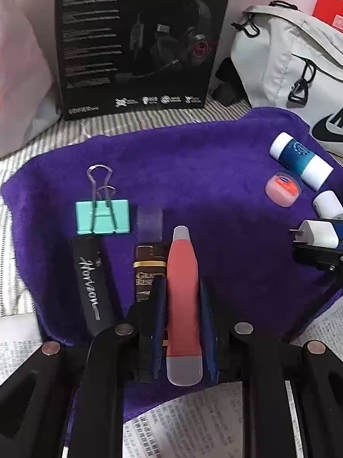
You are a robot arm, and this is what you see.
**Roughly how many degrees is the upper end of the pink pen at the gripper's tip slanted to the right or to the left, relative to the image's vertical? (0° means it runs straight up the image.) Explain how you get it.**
Ends: upper (181, 226); lower (186, 386)
Result: left by 2 deg

